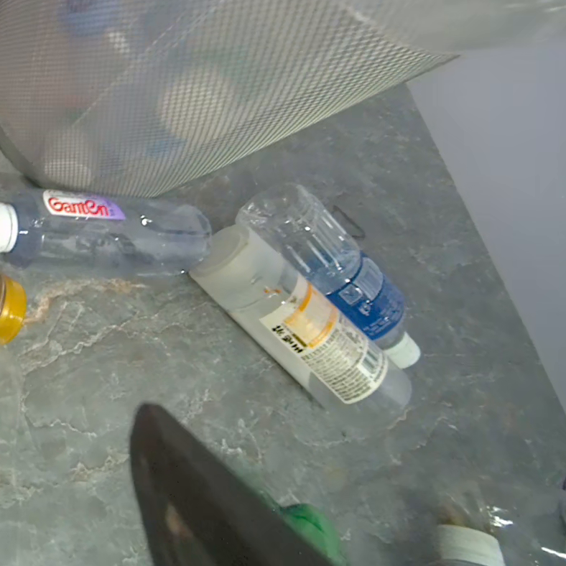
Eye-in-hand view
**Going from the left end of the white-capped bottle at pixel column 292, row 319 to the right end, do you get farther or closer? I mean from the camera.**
Farther

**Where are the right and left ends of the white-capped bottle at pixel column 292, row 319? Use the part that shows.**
column 395, row 421 and column 210, row 238

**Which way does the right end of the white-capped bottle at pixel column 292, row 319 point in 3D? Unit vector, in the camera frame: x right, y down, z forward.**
[0.60, 0.67, 0.44]

